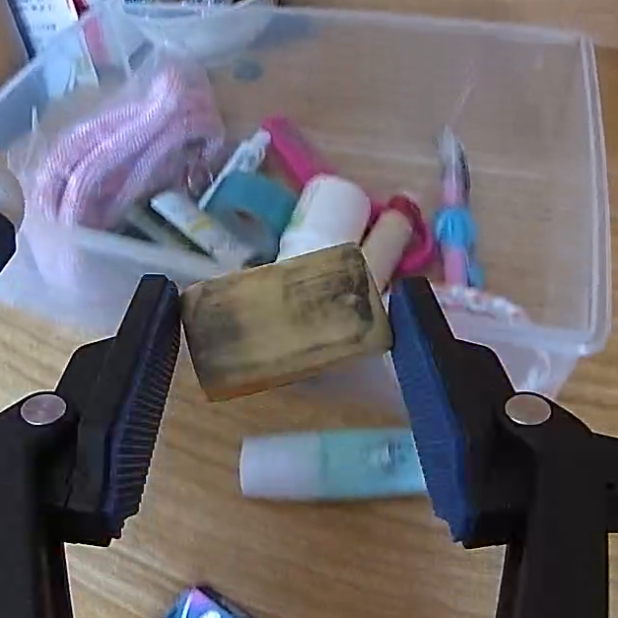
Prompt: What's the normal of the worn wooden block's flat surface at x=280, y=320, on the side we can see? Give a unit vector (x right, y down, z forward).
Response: [0.02, -0.30, -0.95]

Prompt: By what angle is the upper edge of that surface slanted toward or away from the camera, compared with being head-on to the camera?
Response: 17 deg away

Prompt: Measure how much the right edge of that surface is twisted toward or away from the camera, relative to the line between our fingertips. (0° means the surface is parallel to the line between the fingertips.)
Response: 1 deg toward

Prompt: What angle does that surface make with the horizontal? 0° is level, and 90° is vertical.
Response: 19 deg

